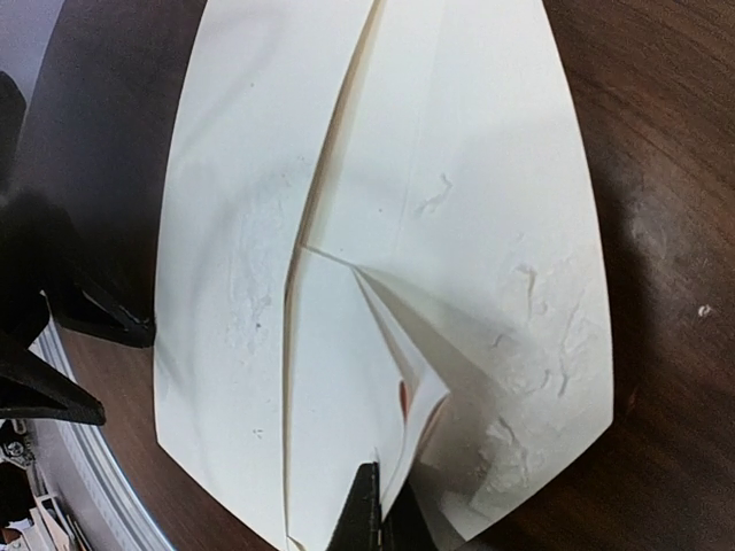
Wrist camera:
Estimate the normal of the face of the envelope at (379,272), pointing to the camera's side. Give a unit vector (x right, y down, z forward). x=-0.52, y=0.05, z=-0.86
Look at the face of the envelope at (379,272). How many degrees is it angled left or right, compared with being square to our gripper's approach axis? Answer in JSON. {"direction": "left", "degrees": 31}
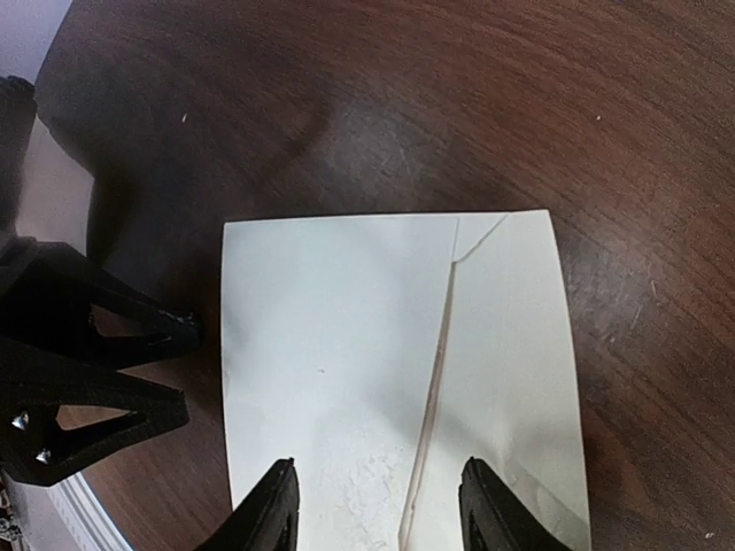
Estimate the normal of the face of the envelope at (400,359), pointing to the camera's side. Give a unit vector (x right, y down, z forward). x=-0.41, y=-0.02, z=-0.91
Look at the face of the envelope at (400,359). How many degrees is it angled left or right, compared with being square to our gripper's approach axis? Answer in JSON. {"direction": "left", "degrees": 25}
